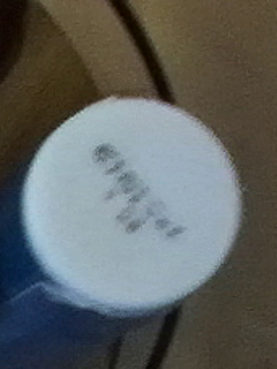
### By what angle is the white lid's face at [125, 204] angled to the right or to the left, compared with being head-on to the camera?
23 deg to the right

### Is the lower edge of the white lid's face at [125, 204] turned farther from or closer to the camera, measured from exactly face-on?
closer to the camera

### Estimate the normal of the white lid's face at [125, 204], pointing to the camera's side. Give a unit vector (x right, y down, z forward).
[0.37, -0.34, -0.86]

